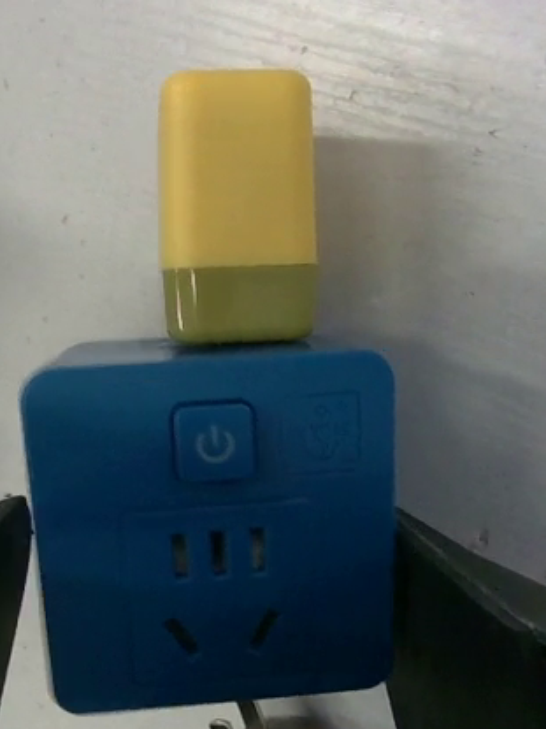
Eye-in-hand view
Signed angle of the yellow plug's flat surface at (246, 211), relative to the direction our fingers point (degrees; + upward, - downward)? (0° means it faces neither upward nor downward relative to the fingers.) 41
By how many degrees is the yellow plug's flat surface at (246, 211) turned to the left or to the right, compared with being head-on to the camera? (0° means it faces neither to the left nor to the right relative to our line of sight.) to the right by 5 degrees
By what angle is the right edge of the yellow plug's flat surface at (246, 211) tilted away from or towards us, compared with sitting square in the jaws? away from us by 1 degree
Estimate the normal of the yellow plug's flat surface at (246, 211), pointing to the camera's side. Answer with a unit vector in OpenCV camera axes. (0.12, 0.06, -0.99)
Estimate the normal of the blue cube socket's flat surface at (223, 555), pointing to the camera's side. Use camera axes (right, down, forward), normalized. (0.19, 0.06, -0.98)
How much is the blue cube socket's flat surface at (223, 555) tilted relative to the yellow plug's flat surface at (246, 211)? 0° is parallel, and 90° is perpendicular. 4 degrees
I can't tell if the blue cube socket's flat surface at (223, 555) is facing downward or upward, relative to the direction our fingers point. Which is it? upward
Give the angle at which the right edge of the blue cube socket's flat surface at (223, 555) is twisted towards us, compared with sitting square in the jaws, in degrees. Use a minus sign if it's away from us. -5
